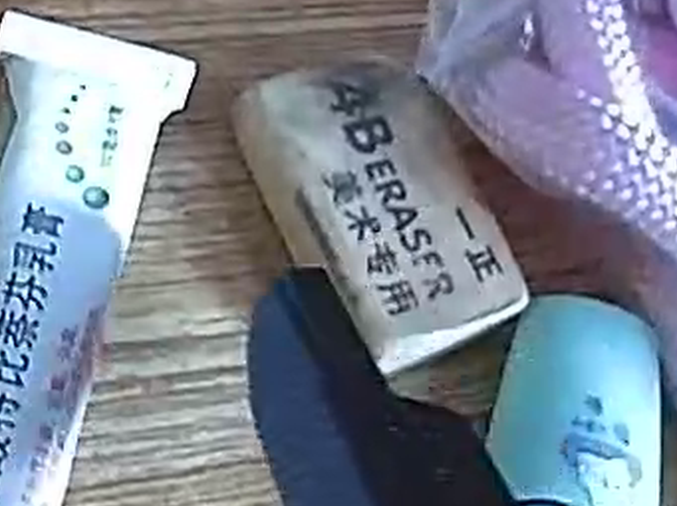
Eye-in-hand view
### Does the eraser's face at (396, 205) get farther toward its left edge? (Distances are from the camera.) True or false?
False.

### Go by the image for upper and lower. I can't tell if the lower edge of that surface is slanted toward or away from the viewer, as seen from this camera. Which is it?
Toward.

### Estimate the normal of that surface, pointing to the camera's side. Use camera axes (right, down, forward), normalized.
(0.34, -0.43, -0.84)

